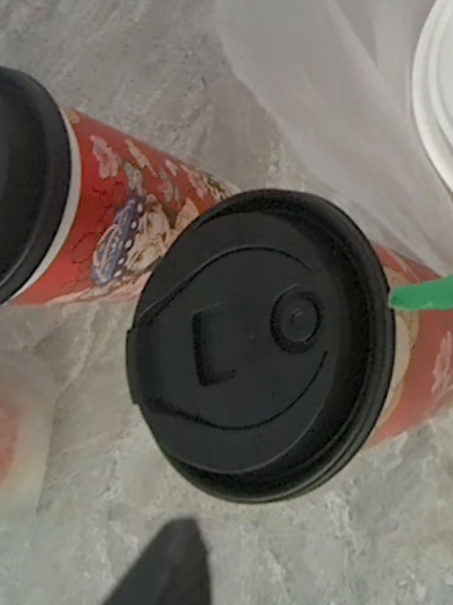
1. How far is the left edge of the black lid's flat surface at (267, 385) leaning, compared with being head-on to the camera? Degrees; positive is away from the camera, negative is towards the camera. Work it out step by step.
Normal (right, down, forward): (-0.53, -0.08, -0.84)
Result: 30
